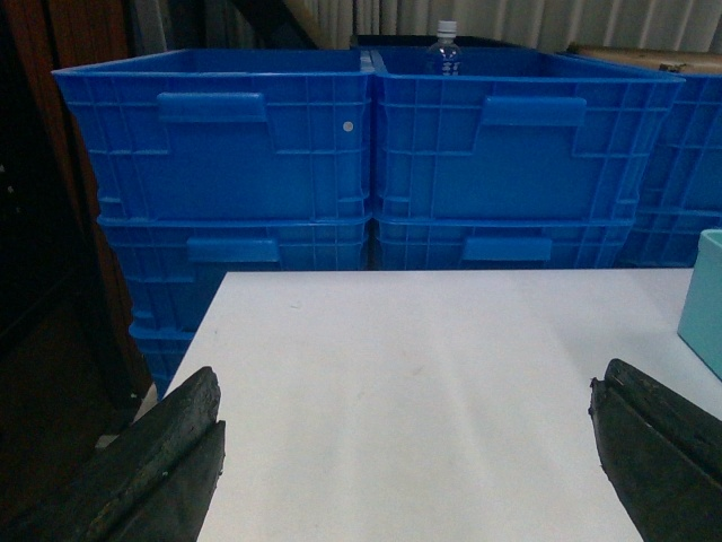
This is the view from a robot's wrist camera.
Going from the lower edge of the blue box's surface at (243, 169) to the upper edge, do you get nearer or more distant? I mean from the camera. nearer
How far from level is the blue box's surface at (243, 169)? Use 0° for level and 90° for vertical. 89°
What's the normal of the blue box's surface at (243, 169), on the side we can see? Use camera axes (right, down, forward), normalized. (0.04, 0.52, -0.86)
